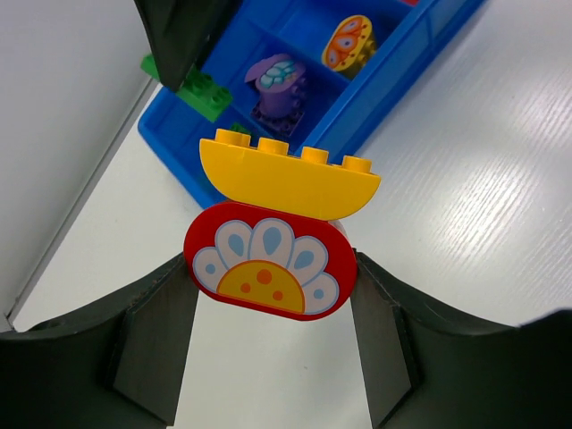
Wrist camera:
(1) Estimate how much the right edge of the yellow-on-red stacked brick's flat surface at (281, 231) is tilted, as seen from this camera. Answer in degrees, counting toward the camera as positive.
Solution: 6
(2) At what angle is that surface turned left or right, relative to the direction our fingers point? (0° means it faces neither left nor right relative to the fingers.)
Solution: Left by 5 degrees
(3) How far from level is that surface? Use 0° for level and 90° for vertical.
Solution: 34 degrees
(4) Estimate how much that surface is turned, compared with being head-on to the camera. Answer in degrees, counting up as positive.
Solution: -18
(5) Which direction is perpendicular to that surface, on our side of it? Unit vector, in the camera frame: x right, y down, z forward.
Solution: (-0.08, 0.26, -0.96)
